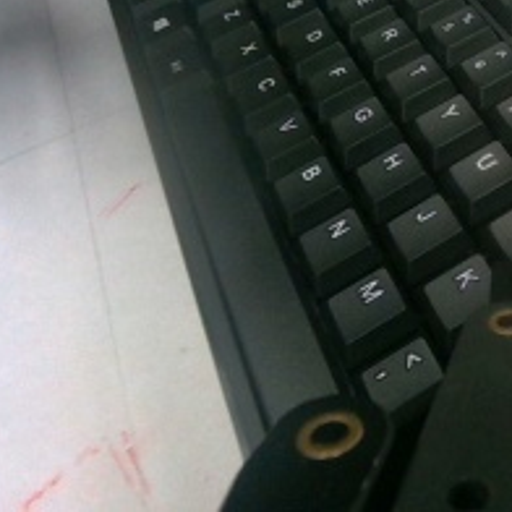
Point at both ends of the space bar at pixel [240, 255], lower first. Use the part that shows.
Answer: [299, 423] and [181, 82]
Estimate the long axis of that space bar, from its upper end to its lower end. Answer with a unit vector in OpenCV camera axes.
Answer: [0.26, 0.75, -0.60]
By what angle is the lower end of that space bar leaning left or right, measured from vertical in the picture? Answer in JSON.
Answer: {"direction": "right", "degrees": 19}
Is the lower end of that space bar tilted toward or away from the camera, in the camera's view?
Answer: toward
